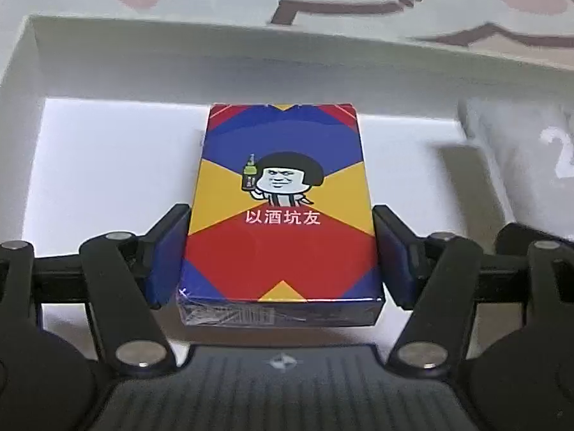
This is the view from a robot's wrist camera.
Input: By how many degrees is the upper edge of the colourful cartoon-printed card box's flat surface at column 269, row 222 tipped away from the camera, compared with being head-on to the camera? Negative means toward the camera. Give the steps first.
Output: Normal (right, down, forward): (0.02, -0.57, -0.82)
Result: 34
